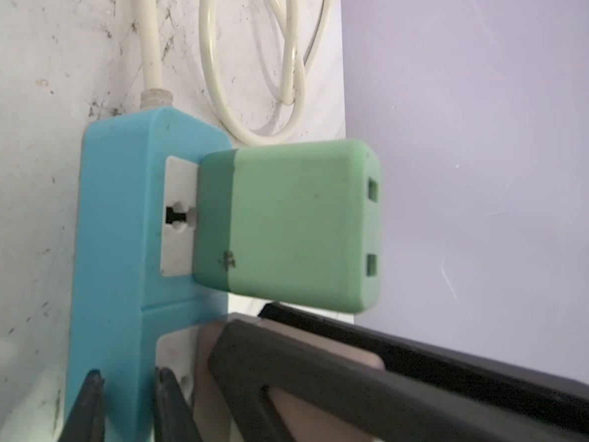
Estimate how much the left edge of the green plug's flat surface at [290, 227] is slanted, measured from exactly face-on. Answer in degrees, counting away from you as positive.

13

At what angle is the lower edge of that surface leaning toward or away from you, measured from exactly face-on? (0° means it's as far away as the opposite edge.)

Toward by 2 deg.

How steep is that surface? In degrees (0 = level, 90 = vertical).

83 deg.

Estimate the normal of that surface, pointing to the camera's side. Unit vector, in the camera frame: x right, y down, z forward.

(-0.21, -0.05, -0.98)

